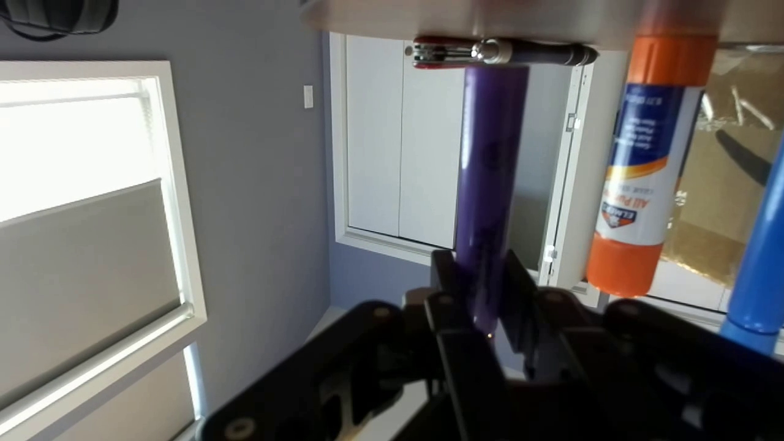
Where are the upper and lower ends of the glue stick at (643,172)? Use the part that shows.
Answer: (673,35) and (616,295)
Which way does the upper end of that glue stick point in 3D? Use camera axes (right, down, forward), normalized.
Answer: x=0.01, y=-0.93, z=-0.35
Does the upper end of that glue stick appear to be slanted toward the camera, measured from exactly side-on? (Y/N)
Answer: Y
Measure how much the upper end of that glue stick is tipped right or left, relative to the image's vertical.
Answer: Right by 12 degrees.
